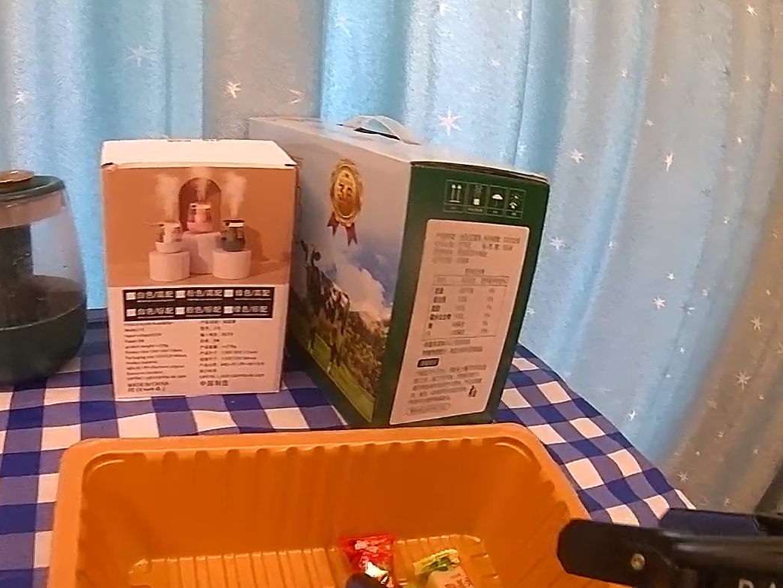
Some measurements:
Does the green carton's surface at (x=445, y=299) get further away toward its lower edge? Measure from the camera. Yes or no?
Yes.
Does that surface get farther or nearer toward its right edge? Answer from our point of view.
Farther.
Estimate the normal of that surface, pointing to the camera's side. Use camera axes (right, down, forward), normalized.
[0.50, 0.38, -0.78]
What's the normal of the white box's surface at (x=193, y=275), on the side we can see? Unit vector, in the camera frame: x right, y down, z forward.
[0.39, 0.36, -0.85]
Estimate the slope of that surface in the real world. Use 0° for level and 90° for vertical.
88 degrees.
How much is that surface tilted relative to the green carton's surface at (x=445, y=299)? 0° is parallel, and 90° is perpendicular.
8 degrees.
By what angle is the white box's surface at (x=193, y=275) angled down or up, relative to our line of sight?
19 degrees down.
